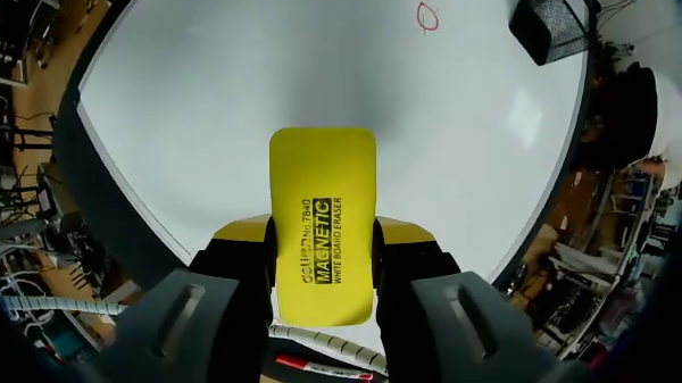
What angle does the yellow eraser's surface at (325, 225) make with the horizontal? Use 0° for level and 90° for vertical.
7°
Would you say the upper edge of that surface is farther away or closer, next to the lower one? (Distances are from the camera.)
closer
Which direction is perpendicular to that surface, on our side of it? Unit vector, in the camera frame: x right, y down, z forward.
(0.08, 0.11, -0.99)
